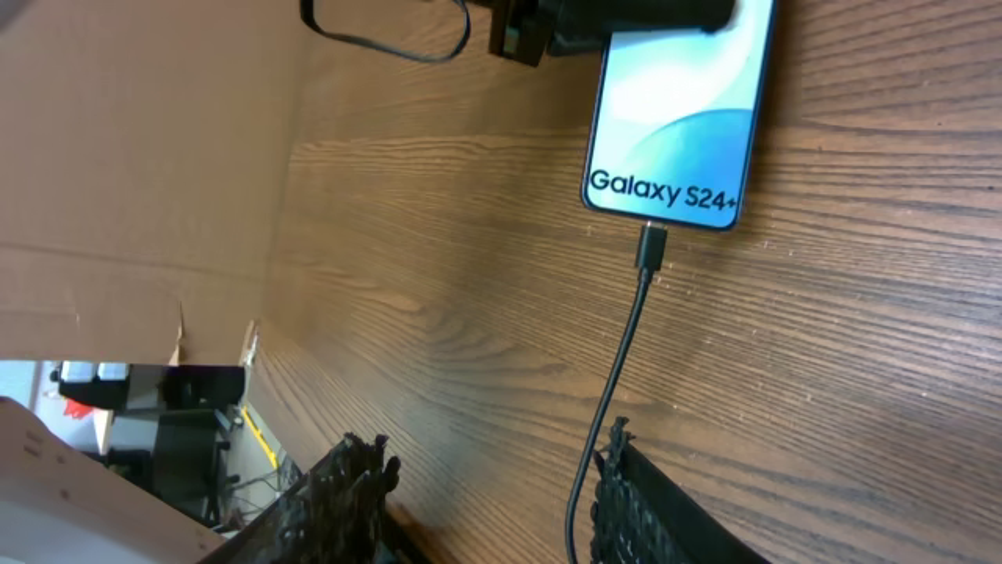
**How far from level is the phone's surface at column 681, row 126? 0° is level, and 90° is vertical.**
35°.

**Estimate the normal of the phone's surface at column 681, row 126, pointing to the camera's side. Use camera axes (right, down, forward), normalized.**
[-0.22, -0.04, -0.97]

